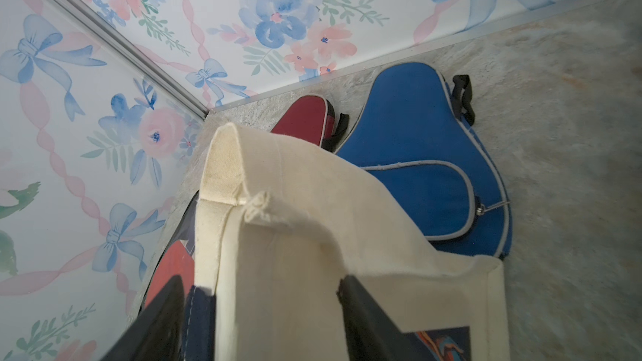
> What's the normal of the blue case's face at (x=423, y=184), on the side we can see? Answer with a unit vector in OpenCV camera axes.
[-0.30, -0.48, -0.83]
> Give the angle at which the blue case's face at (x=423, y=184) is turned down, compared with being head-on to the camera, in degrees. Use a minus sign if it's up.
-28
